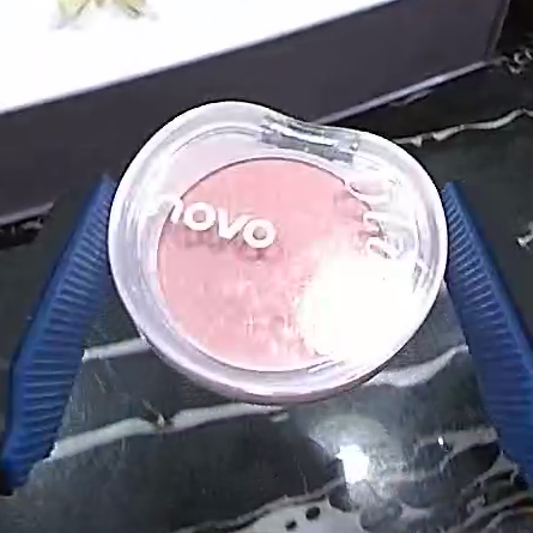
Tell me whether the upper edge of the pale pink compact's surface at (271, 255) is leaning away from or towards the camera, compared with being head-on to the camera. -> Away.
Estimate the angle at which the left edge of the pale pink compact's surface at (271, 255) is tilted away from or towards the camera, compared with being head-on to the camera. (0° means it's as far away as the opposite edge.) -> Away by 1 degree.
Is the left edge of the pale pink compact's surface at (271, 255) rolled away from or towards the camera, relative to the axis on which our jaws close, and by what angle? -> Away by 2 degrees.
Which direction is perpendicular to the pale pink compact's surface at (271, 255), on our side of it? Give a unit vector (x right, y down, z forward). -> x=-0.02, y=-0.31, z=-0.95
